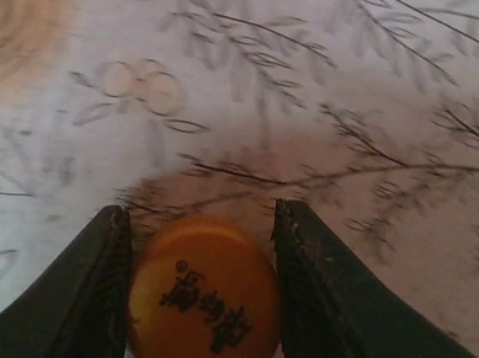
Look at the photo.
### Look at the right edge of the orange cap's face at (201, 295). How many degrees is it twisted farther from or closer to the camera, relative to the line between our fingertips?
Farther by 2°.

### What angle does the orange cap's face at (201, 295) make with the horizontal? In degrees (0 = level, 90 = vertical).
3°.

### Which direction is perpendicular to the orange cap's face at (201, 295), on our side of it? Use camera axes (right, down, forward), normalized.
x=0.11, y=0.01, z=-0.99

